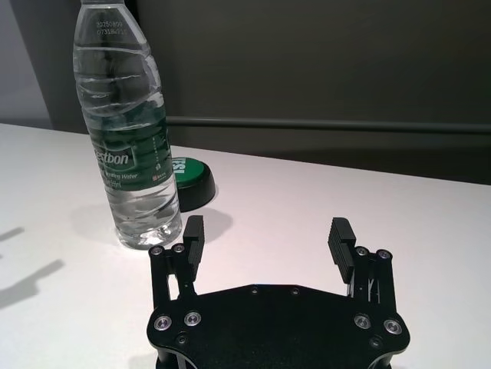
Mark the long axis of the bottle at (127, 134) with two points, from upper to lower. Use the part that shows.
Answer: (94, 0) and (154, 246)
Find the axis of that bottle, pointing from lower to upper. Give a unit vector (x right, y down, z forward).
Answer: (-0.04, -0.87, -0.49)
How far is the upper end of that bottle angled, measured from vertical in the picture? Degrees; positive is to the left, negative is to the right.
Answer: 14
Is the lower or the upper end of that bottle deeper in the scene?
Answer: the lower end
